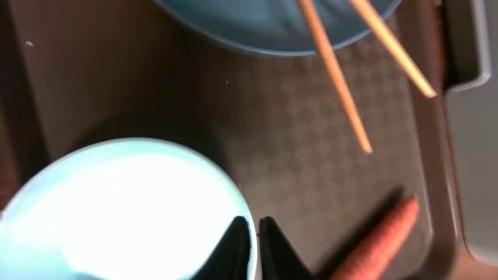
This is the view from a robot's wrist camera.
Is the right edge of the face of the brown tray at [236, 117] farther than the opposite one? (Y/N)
Y
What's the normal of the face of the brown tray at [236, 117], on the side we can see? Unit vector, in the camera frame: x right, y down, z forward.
[0.24, 0.00, -0.97]
